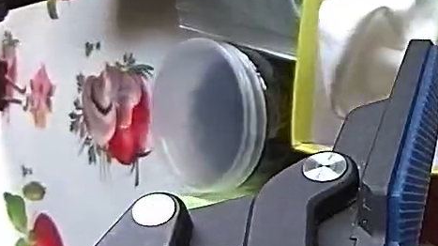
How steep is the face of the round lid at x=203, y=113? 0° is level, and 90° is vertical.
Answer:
3°
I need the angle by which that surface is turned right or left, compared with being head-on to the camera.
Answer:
47° left
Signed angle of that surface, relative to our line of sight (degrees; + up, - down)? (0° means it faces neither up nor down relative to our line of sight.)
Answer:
2
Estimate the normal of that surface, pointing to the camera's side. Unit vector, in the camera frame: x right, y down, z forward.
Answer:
(-0.71, -0.01, -0.71)
